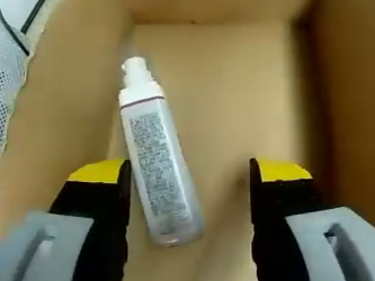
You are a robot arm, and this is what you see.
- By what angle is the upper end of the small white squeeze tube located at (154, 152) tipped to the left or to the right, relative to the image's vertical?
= 15° left
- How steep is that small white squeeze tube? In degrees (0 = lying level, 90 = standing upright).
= 6°
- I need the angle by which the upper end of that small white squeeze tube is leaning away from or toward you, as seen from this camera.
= 7° away
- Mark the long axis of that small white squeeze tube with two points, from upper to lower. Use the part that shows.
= (132, 56) and (182, 244)
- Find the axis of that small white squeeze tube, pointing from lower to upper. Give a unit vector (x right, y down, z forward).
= [-0.27, -0.95, 0.12]
